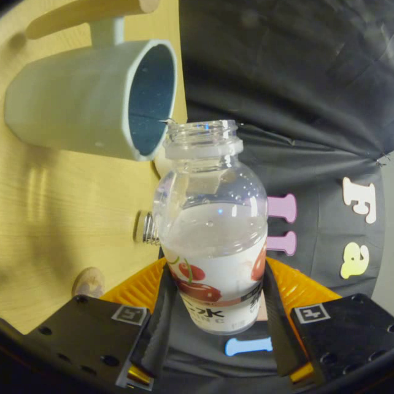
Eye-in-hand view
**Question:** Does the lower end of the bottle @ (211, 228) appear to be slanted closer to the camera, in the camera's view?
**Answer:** no

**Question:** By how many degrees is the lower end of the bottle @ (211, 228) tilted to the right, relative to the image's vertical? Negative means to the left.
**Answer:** 6

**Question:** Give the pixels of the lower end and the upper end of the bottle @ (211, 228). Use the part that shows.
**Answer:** (225, 334) and (202, 119)

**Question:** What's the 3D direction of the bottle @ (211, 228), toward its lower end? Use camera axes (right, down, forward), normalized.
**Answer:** (0.09, 0.98, 0.16)

